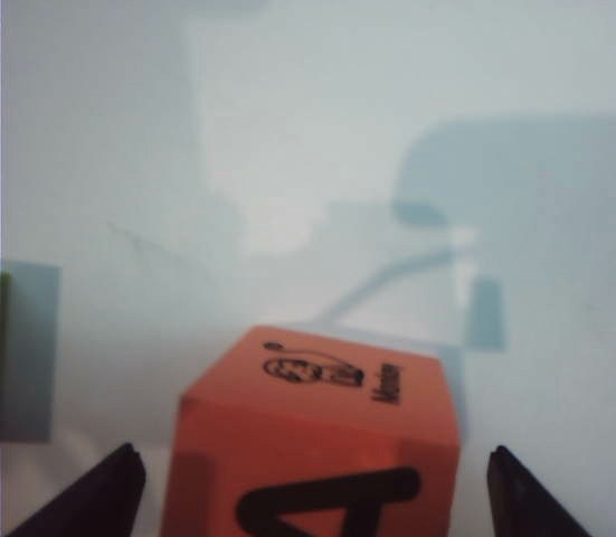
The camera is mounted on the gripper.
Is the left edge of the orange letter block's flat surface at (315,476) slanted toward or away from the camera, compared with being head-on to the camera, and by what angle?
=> Away by 7°
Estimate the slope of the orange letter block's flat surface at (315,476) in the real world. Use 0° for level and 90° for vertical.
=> 5°
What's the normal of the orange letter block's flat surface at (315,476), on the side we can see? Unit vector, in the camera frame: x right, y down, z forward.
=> [-0.14, 0.05, -0.99]
